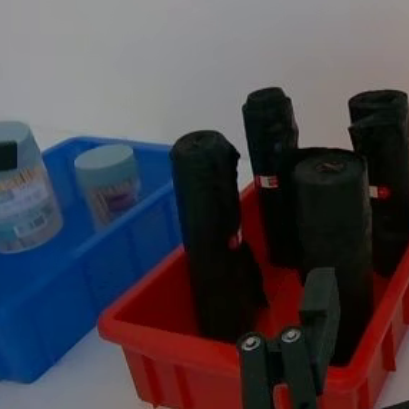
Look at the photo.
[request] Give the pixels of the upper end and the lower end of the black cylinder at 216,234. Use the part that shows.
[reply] 199,131 and 233,342
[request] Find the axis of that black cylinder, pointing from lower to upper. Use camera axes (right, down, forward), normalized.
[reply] [-0.16, -0.84, -0.51]
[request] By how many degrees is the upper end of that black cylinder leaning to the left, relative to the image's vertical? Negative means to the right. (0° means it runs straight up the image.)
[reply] 9
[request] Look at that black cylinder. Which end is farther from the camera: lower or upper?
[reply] Lower
